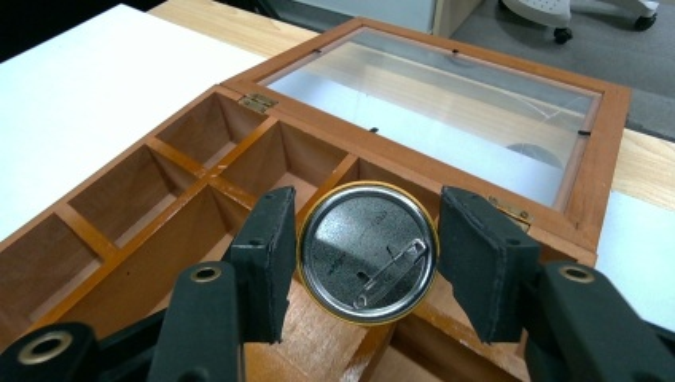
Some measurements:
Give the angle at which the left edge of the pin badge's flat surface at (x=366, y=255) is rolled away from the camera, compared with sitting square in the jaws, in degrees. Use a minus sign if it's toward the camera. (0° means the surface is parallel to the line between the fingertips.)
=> 6
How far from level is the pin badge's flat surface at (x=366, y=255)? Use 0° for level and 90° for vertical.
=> 27°
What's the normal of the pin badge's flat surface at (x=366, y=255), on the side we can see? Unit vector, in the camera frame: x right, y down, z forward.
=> [-0.10, -0.16, -0.98]
